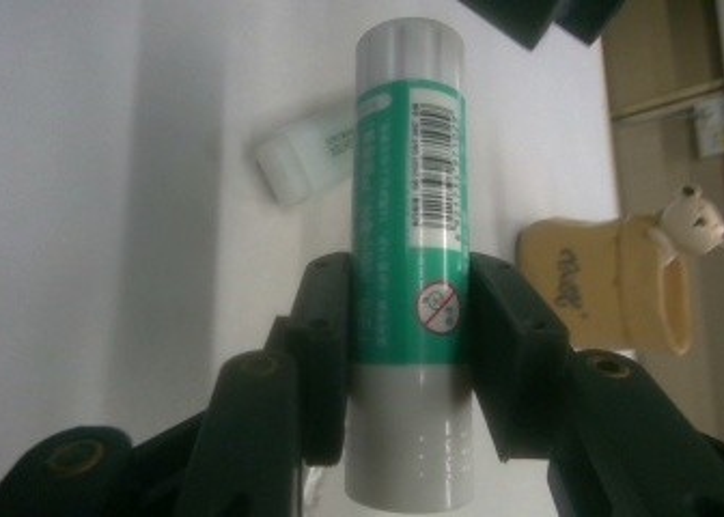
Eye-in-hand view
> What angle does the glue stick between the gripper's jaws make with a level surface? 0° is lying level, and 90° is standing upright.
1°.
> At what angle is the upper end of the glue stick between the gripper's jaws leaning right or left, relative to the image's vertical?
Right by 1°.
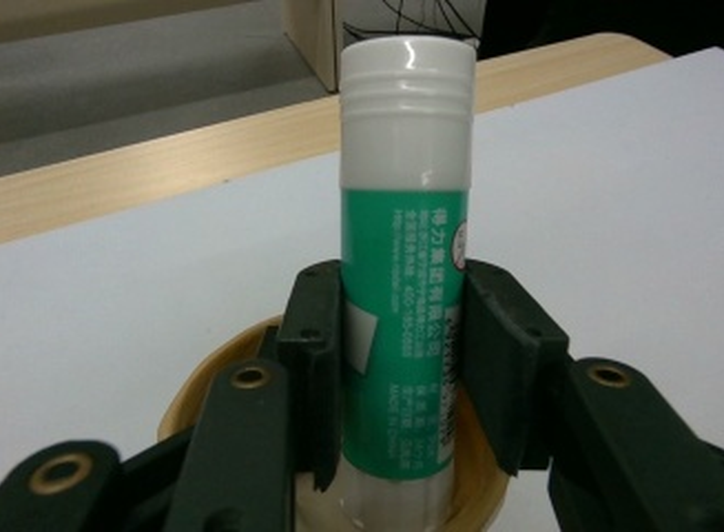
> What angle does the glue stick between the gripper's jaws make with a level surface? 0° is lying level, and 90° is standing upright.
51°.
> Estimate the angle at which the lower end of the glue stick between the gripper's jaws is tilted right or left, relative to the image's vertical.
Left by 2°.
